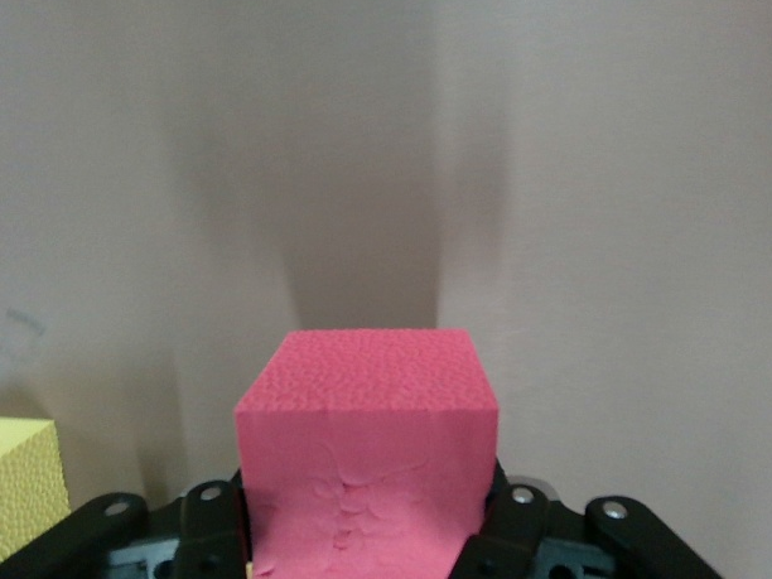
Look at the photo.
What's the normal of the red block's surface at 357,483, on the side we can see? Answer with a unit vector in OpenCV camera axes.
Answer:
(-0.01, 0.30, -0.95)
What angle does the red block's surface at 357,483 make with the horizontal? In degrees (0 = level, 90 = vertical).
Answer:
6 degrees
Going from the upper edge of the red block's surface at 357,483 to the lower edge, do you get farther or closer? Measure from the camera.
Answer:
farther
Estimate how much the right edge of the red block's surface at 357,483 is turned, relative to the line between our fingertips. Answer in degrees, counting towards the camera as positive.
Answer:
-2
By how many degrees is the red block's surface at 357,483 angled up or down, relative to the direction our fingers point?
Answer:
11 degrees down
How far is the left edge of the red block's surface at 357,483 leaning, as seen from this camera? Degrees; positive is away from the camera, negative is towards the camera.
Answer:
4
